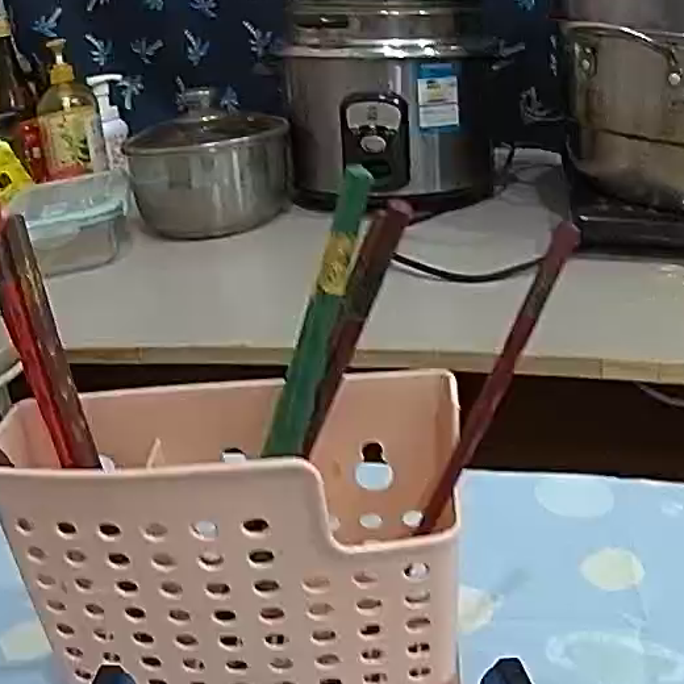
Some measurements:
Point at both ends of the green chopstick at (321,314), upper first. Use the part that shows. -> (364,167) and (279,461)
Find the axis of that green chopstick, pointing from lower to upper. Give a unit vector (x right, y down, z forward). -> [0.26, -0.85, -0.45]
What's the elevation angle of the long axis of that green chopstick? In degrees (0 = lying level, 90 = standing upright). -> 70°.
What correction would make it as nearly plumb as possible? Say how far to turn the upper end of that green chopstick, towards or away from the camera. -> Turn it away from the camera by 4°.
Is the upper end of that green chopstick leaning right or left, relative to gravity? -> Right.
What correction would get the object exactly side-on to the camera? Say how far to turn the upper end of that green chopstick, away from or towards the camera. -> Turn it away from the camera by 26°.
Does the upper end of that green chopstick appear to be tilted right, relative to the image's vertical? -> Yes.
